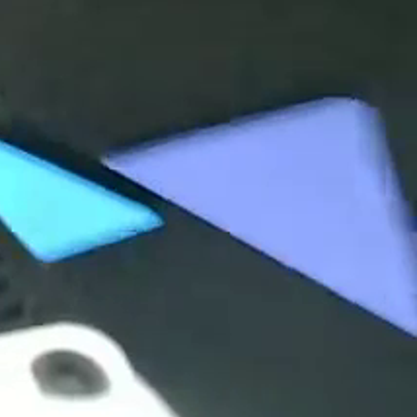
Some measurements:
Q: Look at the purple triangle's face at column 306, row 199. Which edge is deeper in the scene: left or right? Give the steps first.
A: Normal (right, down, forward): x=0.30, y=0.25, z=-0.92
Result: The right edge.
